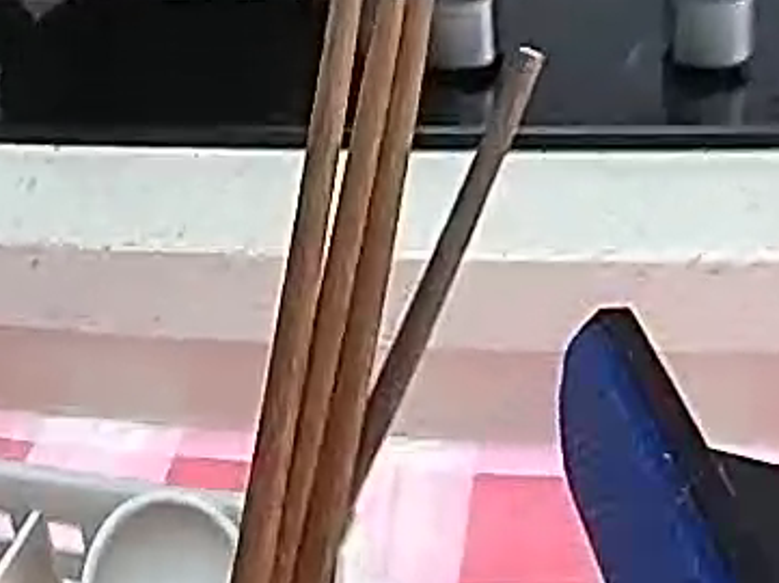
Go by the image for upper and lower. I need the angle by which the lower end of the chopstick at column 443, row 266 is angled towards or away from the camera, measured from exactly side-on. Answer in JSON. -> {"direction": "away", "degrees": 3}
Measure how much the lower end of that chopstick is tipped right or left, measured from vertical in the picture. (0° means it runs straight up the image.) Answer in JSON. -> {"direction": "left", "degrees": 23}
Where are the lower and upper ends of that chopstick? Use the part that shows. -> column 348, row 480 and column 533, row 48
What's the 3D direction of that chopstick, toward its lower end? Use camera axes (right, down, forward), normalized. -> [-0.39, 0.92, 0.09]
